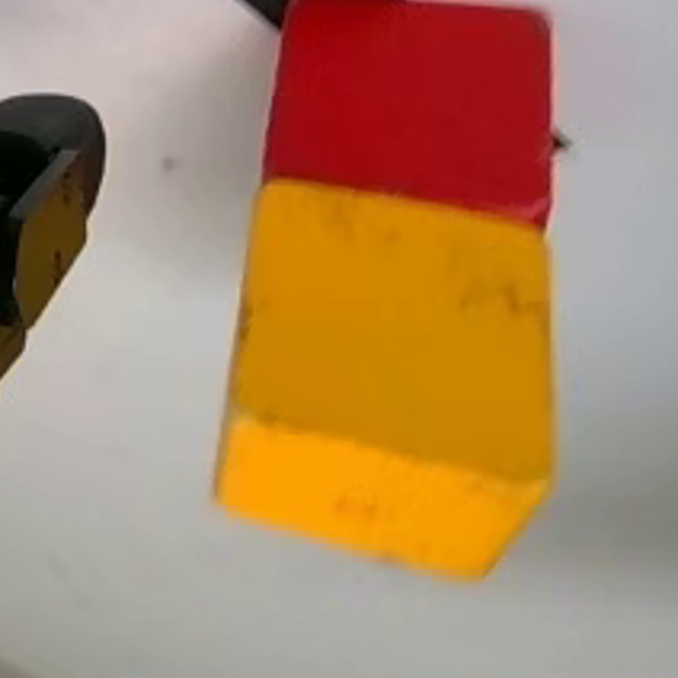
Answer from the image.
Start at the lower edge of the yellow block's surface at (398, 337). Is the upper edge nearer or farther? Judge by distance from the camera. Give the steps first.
Normal (right, down, forward): x=0.13, y=-0.43, z=-0.90
Result: farther
